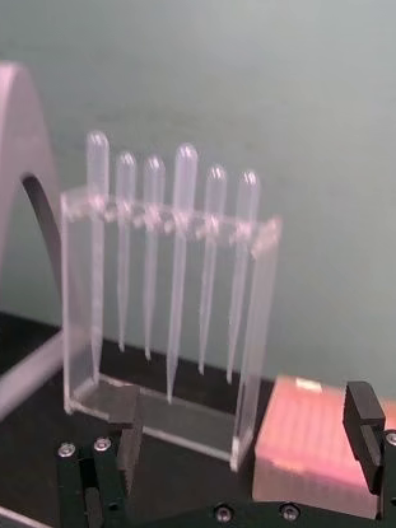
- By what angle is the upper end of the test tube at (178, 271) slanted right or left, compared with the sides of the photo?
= 4° right
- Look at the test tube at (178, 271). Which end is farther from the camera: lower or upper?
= Lower
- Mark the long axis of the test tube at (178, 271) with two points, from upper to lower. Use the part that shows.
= (187, 144) and (170, 401)
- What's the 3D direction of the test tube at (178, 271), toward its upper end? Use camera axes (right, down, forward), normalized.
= (0.07, -0.88, -0.47)
